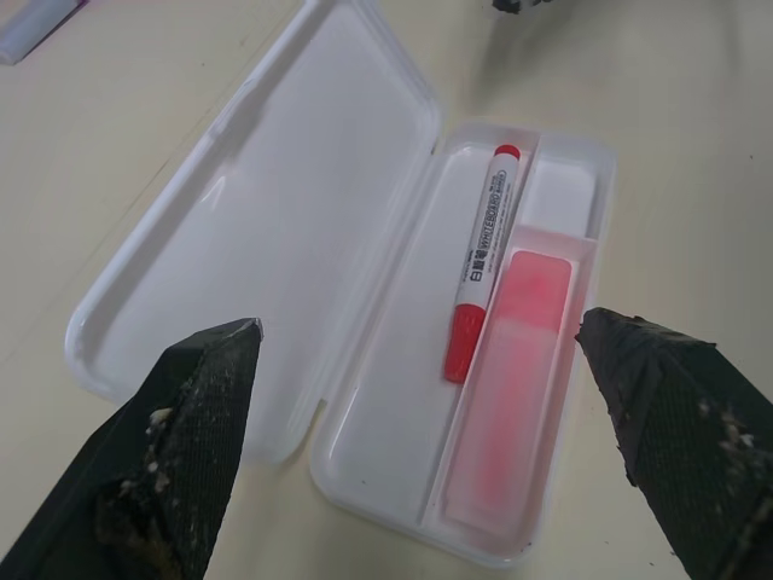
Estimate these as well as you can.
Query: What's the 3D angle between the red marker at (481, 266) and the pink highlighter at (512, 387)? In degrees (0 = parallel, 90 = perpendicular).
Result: 8°
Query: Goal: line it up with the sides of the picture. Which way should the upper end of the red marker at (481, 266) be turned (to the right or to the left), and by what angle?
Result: Turn it 14° left
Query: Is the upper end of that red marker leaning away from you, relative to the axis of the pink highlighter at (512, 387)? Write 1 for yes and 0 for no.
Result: 1
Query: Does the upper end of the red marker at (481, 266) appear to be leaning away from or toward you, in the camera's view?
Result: Away
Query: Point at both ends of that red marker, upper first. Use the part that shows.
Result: (510, 145) and (453, 382)
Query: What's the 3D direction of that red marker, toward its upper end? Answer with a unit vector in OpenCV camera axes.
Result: x=0.29, y=-0.86, z=0.42
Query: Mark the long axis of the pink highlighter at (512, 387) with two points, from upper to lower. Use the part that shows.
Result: (542, 254) and (479, 529)
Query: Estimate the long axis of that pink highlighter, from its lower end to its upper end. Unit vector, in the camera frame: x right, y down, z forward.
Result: x=0.29, y=-0.91, z=0.29
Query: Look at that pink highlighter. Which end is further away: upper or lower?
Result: Upper
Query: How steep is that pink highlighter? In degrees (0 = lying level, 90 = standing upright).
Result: 10°
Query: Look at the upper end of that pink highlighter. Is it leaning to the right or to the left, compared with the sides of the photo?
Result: Right
